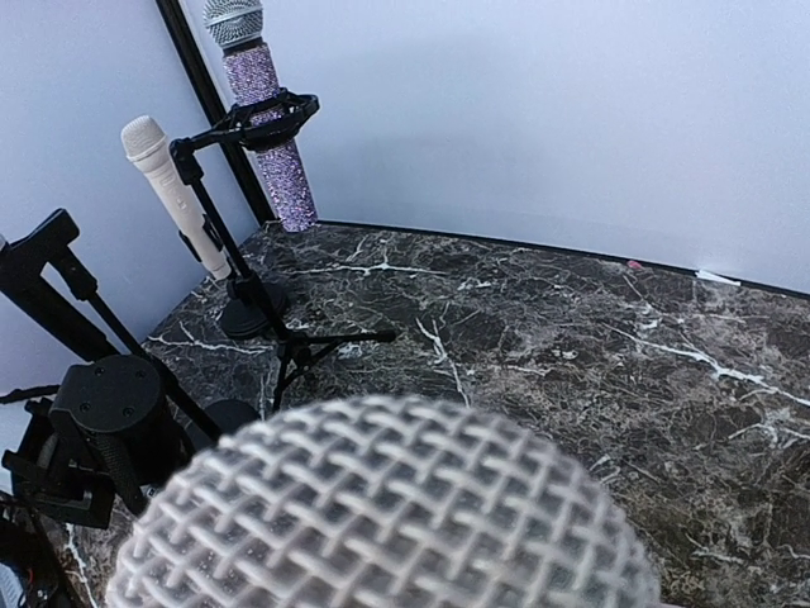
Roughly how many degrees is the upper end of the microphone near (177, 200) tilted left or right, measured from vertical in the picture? left by 31°
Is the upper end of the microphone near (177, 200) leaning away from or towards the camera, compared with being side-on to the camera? towards
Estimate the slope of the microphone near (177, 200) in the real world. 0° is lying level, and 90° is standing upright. 80°
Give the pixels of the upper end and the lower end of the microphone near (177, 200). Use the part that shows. (132, 120) and (226, 277)
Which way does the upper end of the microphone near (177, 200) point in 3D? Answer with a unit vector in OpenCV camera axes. x=-0.16, y=-0.62, z=-0.77
